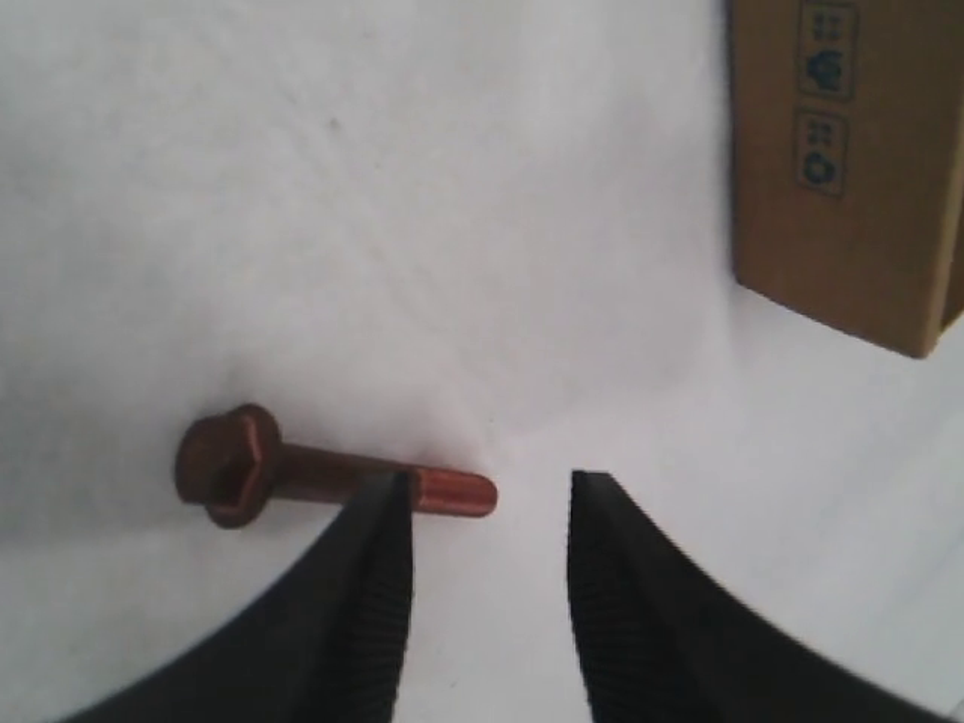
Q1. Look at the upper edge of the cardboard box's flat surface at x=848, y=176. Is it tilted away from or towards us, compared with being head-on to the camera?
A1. Towards.

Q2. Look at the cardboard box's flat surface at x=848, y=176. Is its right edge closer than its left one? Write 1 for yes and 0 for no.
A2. 1

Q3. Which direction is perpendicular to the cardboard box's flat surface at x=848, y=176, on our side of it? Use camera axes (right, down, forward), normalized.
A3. [-0.79, 0.48, -0.38]

